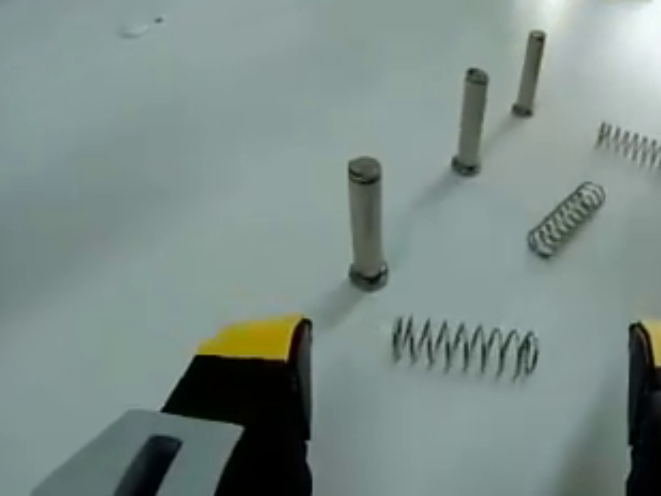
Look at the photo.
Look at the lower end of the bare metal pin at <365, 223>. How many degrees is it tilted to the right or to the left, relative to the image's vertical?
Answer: Right by 3 degrees.
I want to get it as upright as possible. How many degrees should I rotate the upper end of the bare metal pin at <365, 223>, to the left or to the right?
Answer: 0 degrees.
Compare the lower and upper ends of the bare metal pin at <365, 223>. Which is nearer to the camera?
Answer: Upper.
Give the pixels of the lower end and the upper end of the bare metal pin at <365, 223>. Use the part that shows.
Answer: <370, 289> and <362, 157>
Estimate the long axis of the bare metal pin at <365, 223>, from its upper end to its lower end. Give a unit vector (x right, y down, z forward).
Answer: [0.09, 0.70, 0.71]
